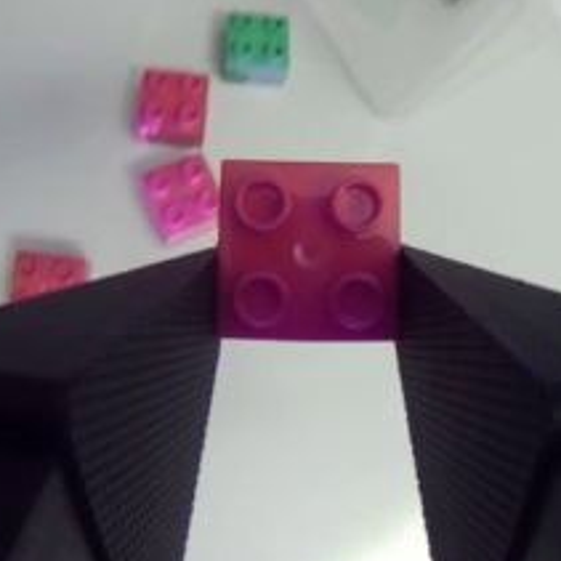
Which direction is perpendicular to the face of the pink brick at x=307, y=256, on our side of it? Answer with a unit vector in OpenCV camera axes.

x=-0.03, y=0.14, z=-0.99

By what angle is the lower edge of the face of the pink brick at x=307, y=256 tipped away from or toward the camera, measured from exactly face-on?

6° away

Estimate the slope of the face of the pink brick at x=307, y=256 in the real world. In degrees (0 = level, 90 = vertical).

20°

